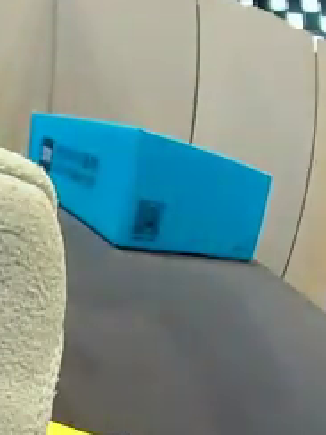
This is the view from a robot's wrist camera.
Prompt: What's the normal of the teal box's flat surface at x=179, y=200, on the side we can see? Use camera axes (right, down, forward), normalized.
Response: (0.60, 0.31, -0.73)

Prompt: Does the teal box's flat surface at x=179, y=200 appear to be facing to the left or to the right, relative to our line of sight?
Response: to the right

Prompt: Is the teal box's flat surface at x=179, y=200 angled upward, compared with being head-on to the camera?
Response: no

